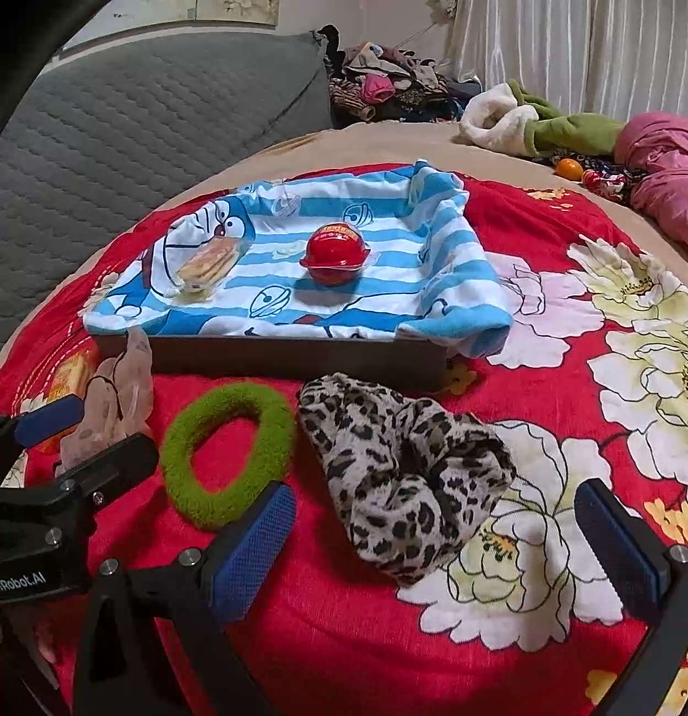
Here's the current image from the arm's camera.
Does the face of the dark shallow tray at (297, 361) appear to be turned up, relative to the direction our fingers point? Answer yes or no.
no

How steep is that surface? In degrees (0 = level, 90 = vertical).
81°

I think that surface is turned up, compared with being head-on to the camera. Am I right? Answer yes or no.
no

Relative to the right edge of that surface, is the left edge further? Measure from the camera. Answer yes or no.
yes

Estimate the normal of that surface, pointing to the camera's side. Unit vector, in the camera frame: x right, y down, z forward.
x=-0.25, y=0.58, z=-0.77

